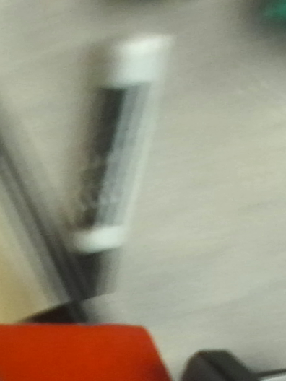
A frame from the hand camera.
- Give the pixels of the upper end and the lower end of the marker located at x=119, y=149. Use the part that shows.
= x=142, y=33 and x=98, y=255
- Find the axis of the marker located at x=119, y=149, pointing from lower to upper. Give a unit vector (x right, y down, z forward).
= [0.16, -0.98, -0.15]
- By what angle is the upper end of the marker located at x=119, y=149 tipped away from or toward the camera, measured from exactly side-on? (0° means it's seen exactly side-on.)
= toward the camera by 6°
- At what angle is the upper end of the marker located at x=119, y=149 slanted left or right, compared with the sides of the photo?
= right by 11°
